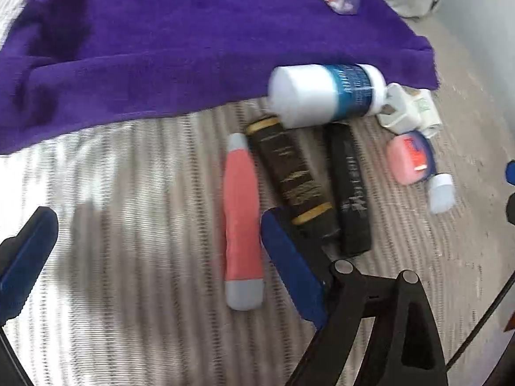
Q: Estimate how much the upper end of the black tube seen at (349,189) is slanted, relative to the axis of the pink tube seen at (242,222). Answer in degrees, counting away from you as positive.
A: 4
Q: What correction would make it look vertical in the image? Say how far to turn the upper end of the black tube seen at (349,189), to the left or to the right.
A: Turn it to the right by 10°.
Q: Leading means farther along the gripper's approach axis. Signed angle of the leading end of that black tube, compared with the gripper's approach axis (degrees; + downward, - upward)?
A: -42
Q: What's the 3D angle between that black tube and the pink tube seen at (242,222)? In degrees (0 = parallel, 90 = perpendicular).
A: 4°.
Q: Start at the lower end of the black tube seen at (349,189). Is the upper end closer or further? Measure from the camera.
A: Further.
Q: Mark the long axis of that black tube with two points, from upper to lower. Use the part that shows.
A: (333,123) and (357,256)
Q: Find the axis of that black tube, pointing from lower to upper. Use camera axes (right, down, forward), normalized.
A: (-0.05, -0.93, 0.37)
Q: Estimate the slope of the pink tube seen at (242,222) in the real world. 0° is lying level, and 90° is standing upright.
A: 0°.
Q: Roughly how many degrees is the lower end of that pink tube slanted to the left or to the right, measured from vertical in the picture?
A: To the right by 1°.
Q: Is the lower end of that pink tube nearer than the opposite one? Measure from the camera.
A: Yes.
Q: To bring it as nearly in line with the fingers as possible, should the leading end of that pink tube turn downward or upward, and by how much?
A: Turn it downward by 45°.
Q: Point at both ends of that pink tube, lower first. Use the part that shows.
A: (241,311) and (237,133)
